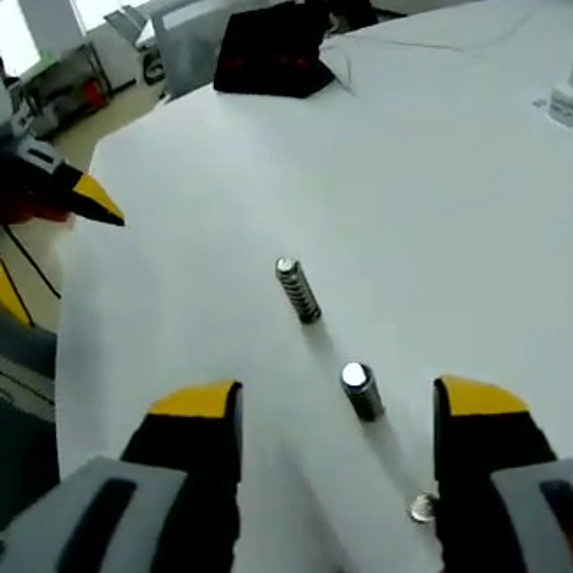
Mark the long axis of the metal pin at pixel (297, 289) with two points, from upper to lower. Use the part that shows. (282, 257) and (313, 321)
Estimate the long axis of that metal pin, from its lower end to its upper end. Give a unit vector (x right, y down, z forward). [-0.30, -0.58, -0.75]
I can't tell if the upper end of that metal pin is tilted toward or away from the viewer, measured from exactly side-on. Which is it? Toward the viewer.
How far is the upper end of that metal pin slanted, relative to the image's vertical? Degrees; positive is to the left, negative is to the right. 26
